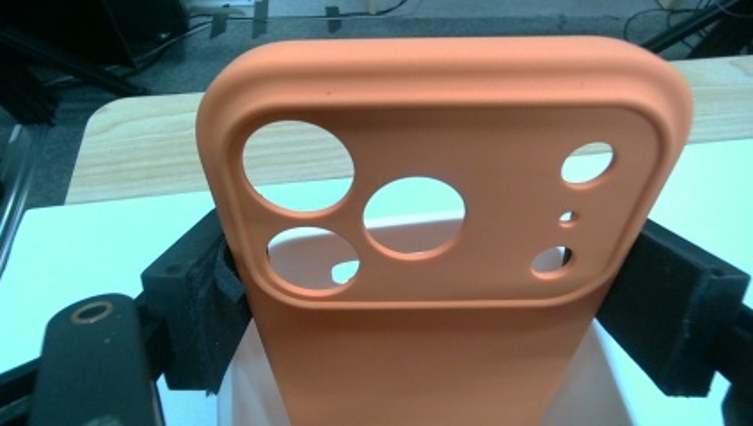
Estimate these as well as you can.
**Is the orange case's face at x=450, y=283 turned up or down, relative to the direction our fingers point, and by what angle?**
16 degrees down

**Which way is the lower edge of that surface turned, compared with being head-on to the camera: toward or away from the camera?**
away from the camera

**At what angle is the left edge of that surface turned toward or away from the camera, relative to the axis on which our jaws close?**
0 degrees

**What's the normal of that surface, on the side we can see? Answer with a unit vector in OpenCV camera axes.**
[0.00, 0.55, -0.83]

